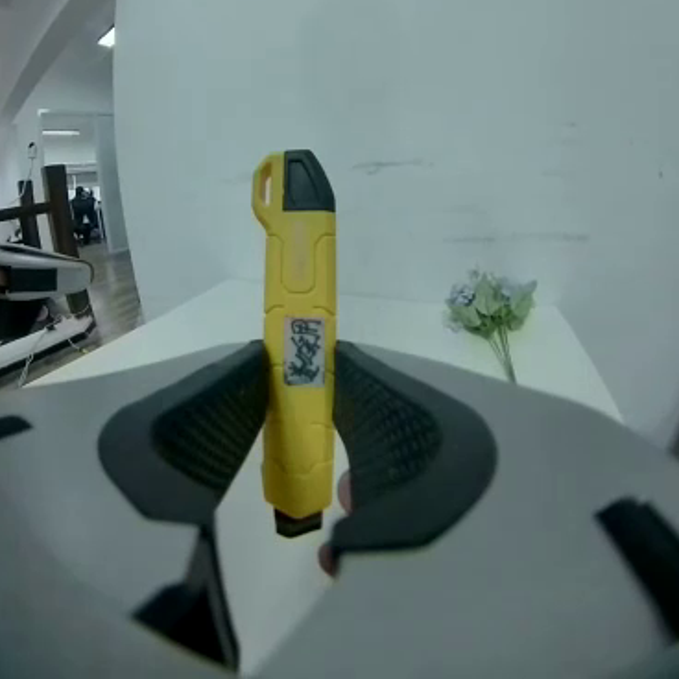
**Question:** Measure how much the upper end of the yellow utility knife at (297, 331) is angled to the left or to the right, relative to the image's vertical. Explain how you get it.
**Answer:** Ends: upper (291, 152); lower (306, 535)
Result: 2° to the left

